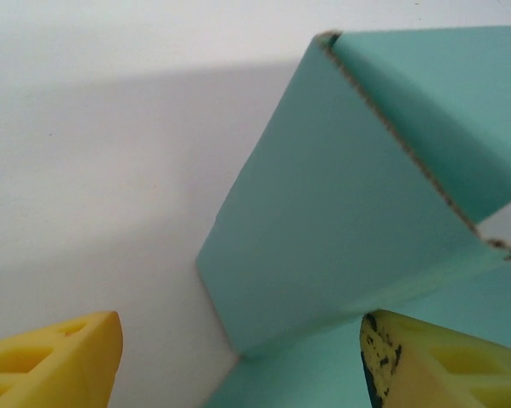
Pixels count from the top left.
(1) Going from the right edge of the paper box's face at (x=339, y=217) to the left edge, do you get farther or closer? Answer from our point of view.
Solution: farther
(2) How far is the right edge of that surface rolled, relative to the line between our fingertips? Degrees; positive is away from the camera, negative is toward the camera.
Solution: -55
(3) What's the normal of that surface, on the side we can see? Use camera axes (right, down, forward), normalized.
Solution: (-0.80, 0.25, -0.55)
